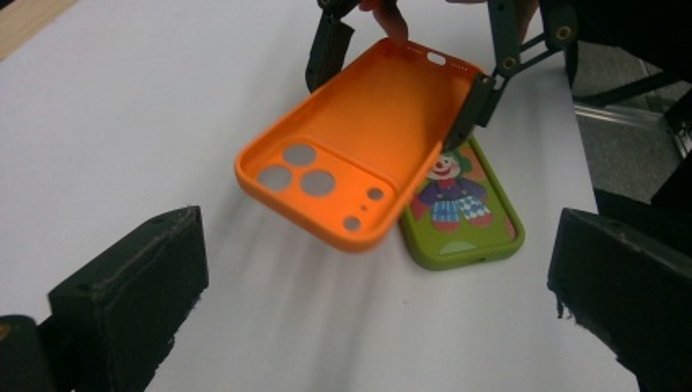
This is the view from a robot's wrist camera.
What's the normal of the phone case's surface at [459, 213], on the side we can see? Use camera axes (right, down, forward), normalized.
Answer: x=0.05, y=-0.56, z=-0.83
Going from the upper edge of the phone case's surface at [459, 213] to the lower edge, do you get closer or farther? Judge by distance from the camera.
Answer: Closer.
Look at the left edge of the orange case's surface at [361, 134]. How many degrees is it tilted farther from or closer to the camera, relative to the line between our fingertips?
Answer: Closer to the camera by 4 deg.
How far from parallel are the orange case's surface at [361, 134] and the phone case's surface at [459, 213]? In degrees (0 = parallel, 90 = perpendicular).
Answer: 3 deg.
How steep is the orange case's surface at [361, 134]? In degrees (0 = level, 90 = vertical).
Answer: 3 deg.
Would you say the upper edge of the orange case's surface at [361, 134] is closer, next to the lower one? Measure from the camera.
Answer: No.
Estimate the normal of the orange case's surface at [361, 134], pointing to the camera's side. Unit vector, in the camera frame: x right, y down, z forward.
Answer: x=0.08, y=-0.60, z=-0.80
